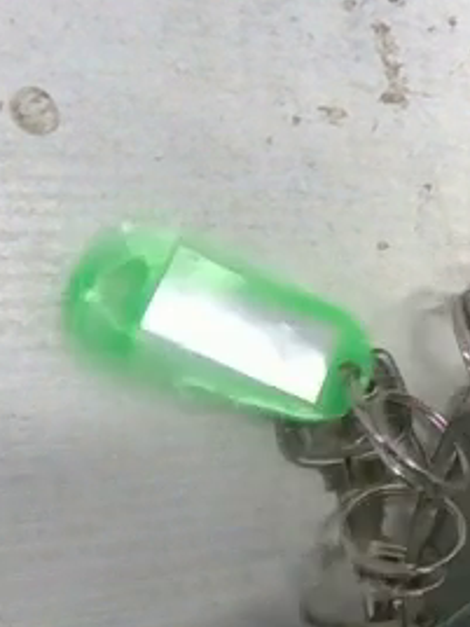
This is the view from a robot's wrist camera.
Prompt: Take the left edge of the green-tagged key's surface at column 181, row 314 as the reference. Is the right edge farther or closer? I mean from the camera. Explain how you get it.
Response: Normal (right, down, forward): (0.26, -0.09, -0.96)
Result: farther

